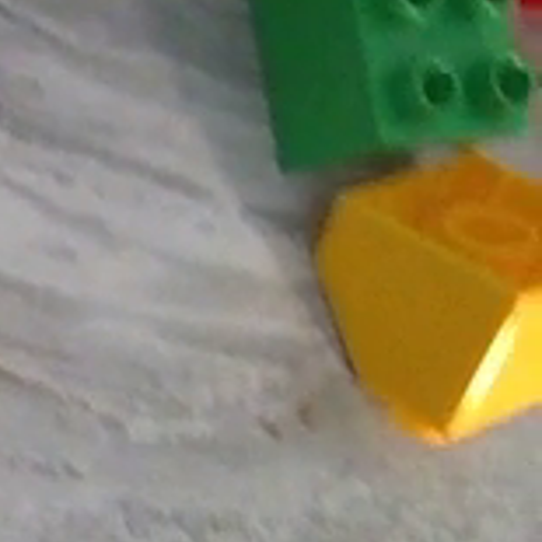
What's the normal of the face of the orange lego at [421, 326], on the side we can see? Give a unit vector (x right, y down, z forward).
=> (-0.63, 0.24, -0.74)
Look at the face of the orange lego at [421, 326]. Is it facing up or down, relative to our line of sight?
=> Down
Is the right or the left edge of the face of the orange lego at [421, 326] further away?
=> Left
